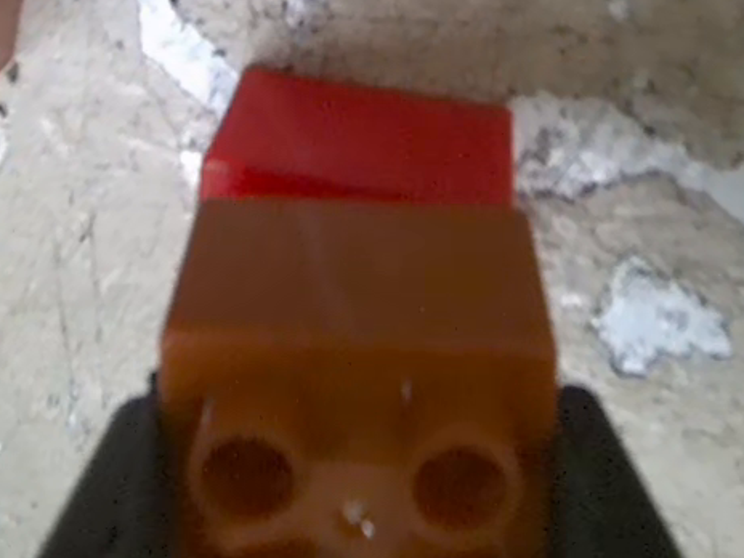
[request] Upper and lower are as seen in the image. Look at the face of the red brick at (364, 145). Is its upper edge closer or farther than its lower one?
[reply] Farther.
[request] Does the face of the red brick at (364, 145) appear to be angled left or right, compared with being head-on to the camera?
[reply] Right.
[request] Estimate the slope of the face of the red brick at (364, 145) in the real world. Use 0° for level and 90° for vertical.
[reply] 83 degrees.
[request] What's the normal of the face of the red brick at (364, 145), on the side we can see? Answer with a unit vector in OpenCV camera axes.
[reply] (0.12, -0.70, -0.70)
